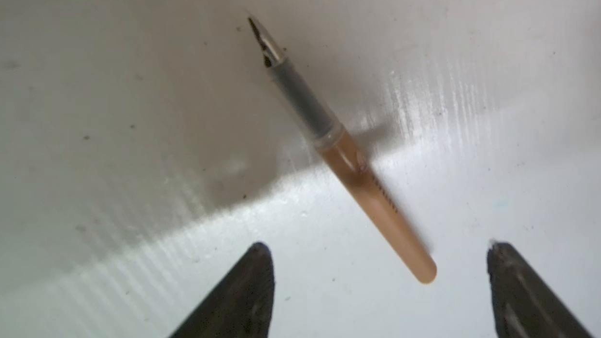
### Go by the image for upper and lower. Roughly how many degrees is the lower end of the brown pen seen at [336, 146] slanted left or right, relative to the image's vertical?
right by 35 degrees

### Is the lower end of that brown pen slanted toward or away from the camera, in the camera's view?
away

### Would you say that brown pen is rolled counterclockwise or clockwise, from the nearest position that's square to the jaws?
counterclockwise

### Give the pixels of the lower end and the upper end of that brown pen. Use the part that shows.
[430, 282] and [247, 18]

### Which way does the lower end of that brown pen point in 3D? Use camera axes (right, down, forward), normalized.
[0.58, 0.70, 0.41]

